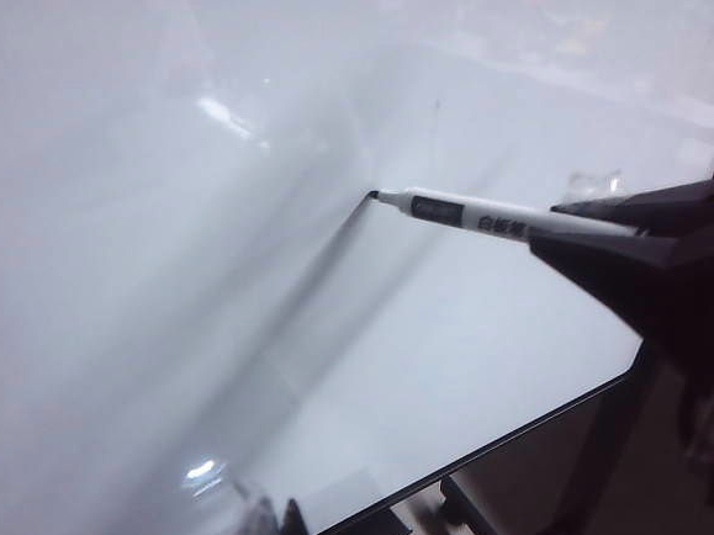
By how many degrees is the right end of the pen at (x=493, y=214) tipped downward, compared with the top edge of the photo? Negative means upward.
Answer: 8
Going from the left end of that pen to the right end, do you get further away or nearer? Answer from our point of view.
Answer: nearer
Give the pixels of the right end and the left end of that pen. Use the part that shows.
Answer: (x=636, y=234) and (x=367, y=197)
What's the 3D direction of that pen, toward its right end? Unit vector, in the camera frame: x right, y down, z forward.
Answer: x=0.79, y=0.19, z=-0.58
